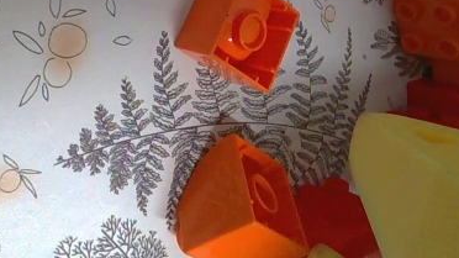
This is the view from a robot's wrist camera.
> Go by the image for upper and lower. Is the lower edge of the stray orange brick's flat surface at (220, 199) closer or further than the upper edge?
closer
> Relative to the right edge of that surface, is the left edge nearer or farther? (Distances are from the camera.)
farther
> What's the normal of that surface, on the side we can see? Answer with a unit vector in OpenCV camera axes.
[-0.60, -0.35, -0.72]
